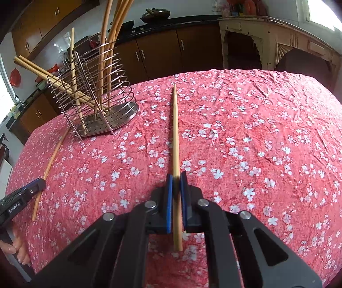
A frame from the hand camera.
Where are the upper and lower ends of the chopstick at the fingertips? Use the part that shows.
[174, 84] and [177, 250]
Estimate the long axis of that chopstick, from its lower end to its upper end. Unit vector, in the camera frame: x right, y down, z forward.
x=0.01, y=-0.77, z=0.64
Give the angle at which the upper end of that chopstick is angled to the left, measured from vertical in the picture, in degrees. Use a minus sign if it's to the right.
1
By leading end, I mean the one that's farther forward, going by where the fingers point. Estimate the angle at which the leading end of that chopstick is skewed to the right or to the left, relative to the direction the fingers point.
left by 1°
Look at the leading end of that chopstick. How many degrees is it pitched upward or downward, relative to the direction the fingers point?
up by 35°
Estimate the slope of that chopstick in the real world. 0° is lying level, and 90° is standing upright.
0°
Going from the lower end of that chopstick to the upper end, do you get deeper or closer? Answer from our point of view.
deeper
